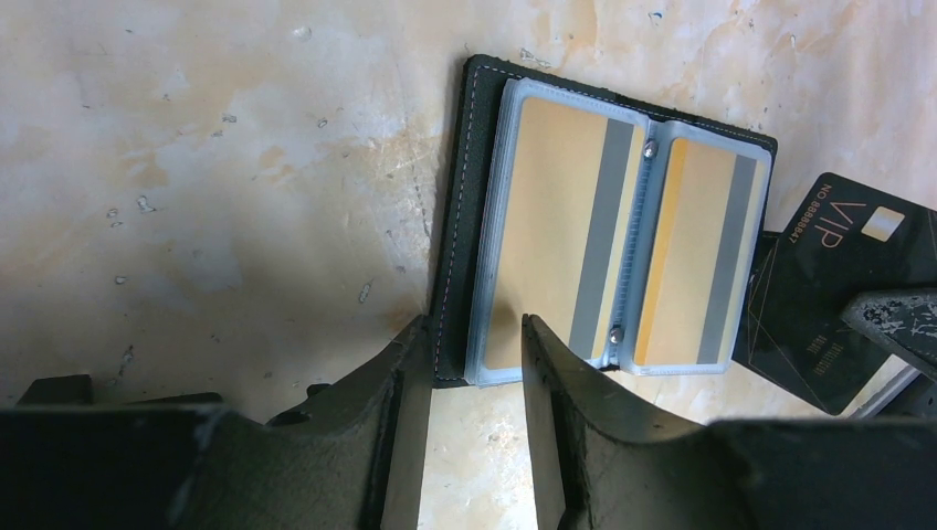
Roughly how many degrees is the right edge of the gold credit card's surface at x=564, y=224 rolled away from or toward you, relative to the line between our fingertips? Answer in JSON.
{"direction": "away", "degrees": 29}
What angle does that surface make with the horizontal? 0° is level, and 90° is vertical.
2°
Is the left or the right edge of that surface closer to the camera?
left
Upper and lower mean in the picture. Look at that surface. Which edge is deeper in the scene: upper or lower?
lower
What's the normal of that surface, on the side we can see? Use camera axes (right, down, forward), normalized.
(0.47, 0.22, -0.86)
